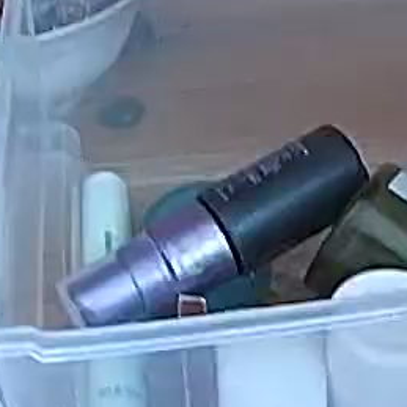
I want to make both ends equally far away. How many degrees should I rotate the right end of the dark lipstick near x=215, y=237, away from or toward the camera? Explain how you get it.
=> Ends: right x=360, y=156; left x=70, y=316
Axis, left to right (right, down, forward): x=0.87, y=-0.48, z=0.11
Result: turn it toward the camera by 6°
